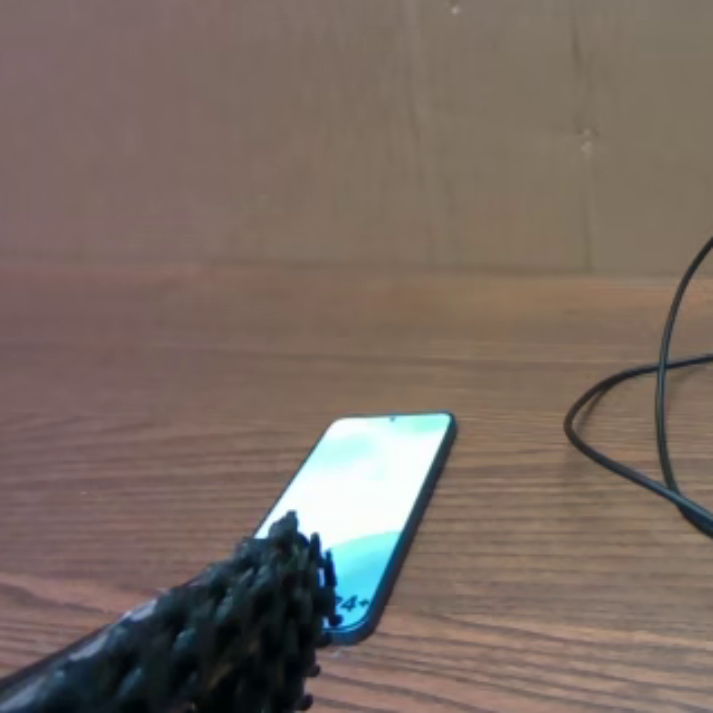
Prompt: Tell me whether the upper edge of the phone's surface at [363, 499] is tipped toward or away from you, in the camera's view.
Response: Away

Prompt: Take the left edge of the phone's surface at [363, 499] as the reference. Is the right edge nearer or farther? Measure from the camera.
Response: Nearer

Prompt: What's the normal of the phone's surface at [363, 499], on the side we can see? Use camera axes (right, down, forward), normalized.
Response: (-0.25, -0.87, -0.44)

